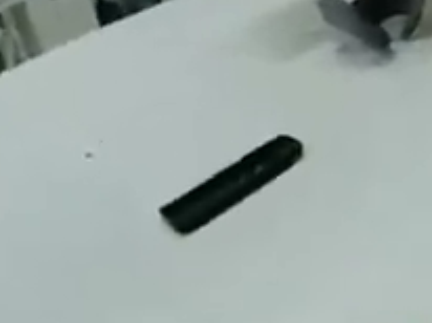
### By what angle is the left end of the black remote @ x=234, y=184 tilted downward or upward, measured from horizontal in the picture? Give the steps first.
Ends: left x=168, y=225; right x=299, y=141
Result: 32 degrees downward

